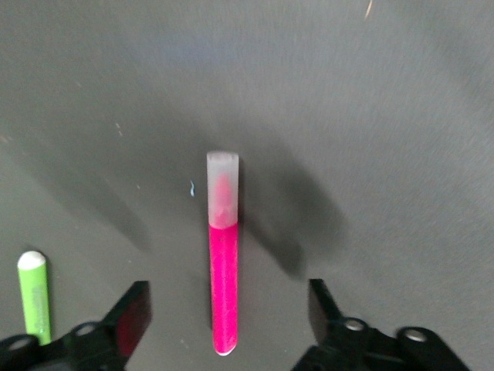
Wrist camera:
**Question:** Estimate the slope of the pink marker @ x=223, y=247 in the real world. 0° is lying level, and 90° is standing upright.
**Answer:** 4 degrees.

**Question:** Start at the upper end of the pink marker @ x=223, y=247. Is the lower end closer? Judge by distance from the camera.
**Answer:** Nope.

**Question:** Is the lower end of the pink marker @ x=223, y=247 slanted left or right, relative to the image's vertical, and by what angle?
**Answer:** Right by 1 degree.

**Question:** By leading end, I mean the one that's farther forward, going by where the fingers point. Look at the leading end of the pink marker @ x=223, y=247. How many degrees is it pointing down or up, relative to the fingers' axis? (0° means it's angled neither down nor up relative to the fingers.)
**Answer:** Down by 75 degrees.

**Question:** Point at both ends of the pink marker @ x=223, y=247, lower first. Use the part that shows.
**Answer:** x=225, y=355 and x=222, y=151

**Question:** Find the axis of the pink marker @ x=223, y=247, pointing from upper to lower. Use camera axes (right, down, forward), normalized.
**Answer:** (-0.01, 0.94, 0.33)

